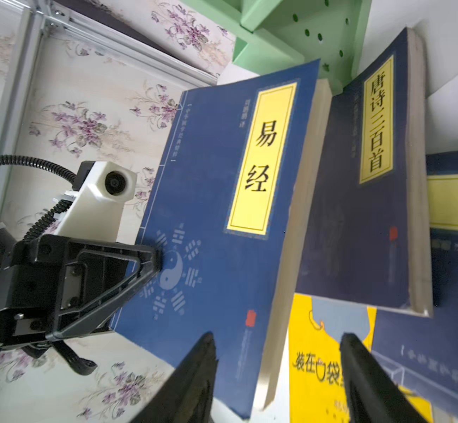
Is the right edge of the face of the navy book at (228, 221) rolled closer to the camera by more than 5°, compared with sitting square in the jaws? yes
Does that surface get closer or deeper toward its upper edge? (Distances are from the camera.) deeper
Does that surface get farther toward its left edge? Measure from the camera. yes
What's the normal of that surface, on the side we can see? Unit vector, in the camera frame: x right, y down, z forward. (-0.64, -0.27, -0.72)
